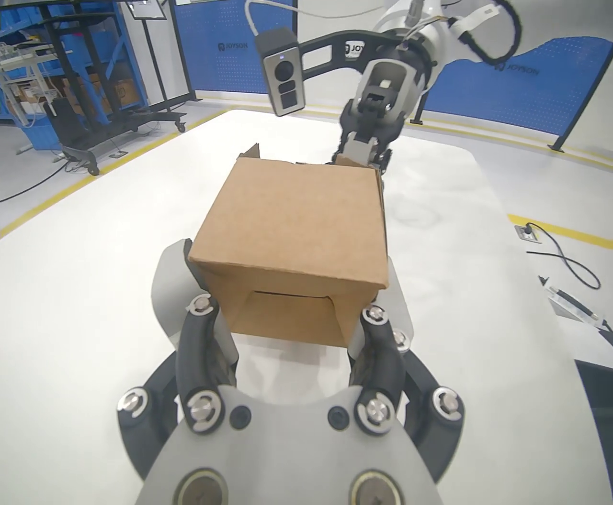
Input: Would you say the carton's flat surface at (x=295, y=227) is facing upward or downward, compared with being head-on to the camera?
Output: upward
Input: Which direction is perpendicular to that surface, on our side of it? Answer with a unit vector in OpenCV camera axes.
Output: (0.10, -0.63, -0.77)
